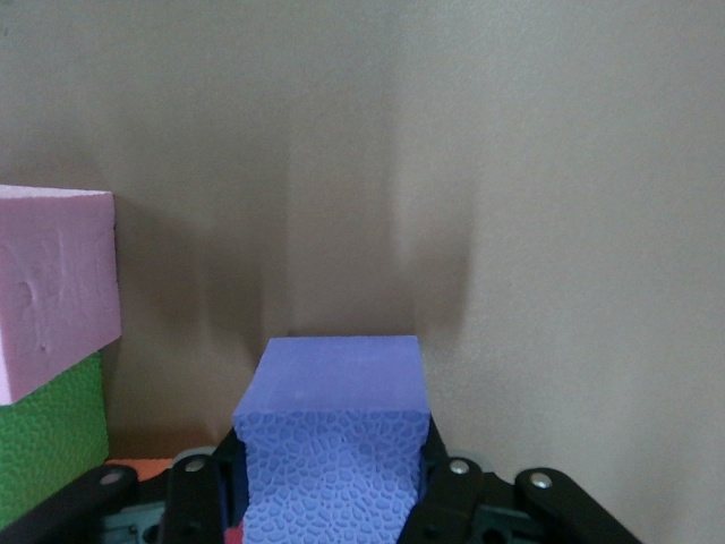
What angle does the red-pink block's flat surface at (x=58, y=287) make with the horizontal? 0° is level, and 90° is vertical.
90°

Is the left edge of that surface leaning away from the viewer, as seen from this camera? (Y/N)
N

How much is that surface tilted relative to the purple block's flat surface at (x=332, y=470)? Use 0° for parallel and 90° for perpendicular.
88°

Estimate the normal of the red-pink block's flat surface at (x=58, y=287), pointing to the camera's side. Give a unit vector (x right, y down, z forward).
(1.00, 0.07, -0.02)

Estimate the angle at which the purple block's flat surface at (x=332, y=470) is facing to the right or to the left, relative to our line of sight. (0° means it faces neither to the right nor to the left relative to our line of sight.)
4° to the left

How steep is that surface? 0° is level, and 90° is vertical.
4°

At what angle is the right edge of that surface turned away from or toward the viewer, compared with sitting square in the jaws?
1° away from the viewer

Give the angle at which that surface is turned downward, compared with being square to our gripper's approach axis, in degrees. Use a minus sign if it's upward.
4

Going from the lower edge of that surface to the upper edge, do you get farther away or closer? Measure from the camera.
closer

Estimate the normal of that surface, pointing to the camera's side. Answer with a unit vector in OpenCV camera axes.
(0.00, 0.15, -0.99)

